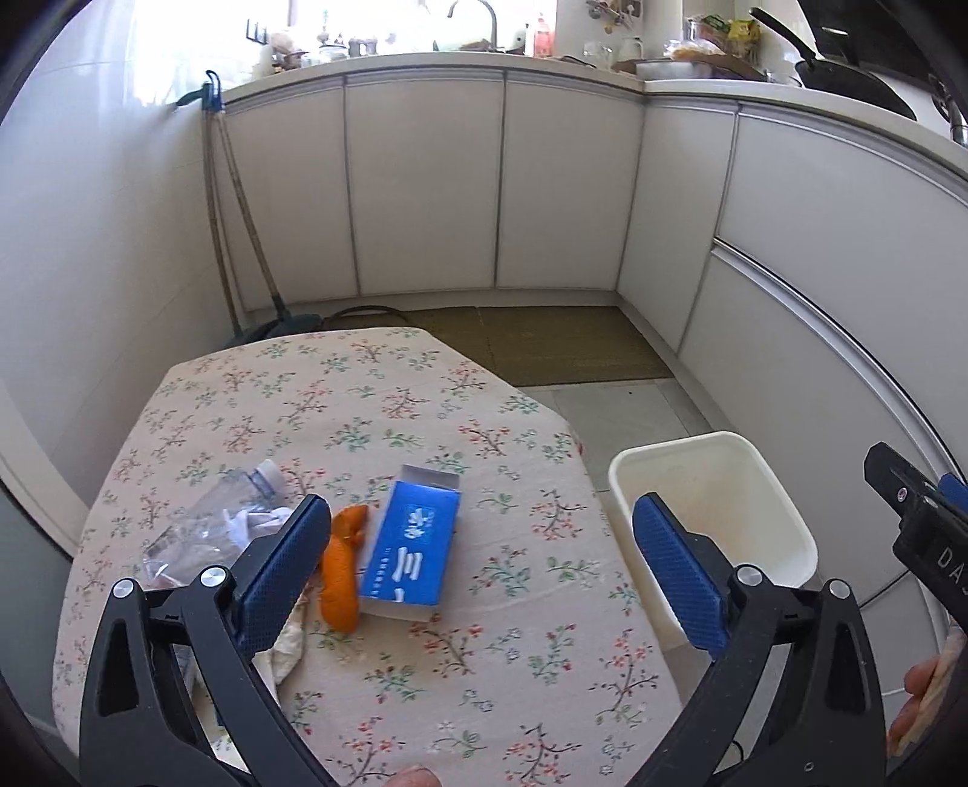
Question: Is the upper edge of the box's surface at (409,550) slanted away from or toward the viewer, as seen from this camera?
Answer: away

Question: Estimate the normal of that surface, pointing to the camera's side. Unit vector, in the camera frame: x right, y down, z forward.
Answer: [0.05, -0.77, -0.64]

